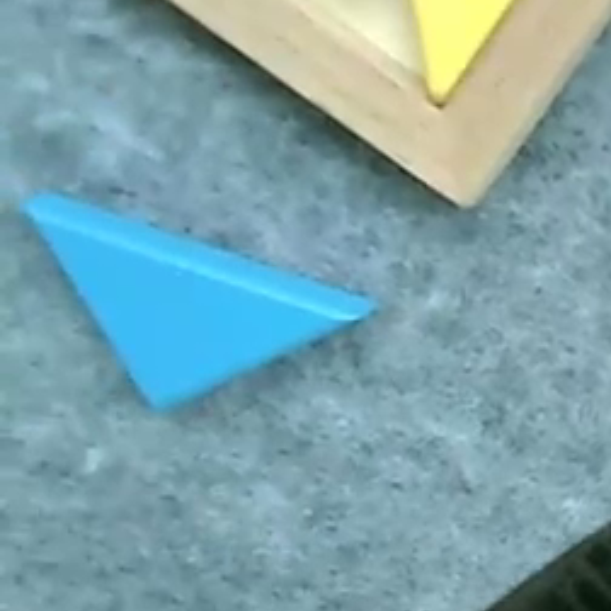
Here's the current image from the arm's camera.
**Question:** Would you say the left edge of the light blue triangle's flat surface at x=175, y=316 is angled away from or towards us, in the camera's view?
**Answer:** Away.

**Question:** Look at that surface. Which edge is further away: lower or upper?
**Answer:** Lower.

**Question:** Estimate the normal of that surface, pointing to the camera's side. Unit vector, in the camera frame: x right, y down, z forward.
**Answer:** (-0.36, 0.26, -0.90)

